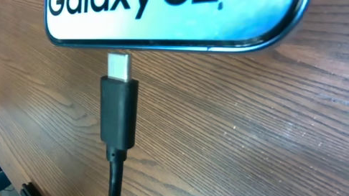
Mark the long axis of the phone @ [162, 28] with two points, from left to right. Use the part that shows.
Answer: [45, 27] and [300, 31]
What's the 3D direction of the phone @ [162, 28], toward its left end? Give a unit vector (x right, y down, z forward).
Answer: [-0.91, -0.19, 0.37]
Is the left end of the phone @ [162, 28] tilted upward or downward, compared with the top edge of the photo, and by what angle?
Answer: 1° upward
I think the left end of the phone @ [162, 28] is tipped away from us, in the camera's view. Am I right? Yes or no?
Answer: Yes
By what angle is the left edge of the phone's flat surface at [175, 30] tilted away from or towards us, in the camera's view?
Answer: 23° away from us
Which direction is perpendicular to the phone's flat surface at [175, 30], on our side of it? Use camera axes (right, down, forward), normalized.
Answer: [-0.39, 0.07, -0.92]
